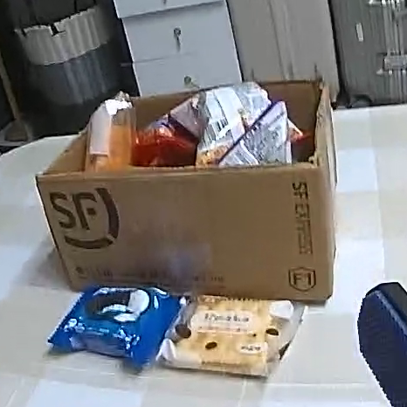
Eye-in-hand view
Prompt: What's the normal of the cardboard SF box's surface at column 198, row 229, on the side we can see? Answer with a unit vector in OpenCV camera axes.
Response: x=-0.26, y=0.53, z=-0.81

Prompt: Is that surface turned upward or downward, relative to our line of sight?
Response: down

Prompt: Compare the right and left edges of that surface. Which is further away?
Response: left

